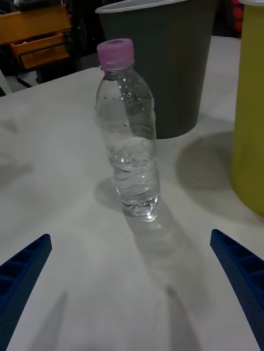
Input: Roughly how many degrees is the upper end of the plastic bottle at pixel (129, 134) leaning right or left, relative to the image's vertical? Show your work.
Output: Ends: upper (115, 39); lower (141, 216)
Result: 9° left.
